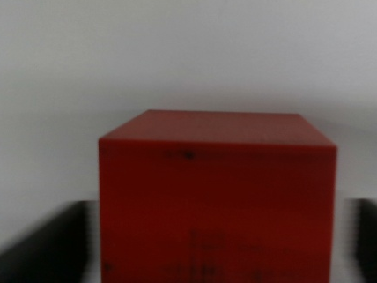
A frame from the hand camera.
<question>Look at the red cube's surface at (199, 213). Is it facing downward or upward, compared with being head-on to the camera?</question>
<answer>Downward</answer>
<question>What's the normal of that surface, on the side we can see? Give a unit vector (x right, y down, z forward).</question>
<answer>(-0.04, 0.19, -0.98)</answer>
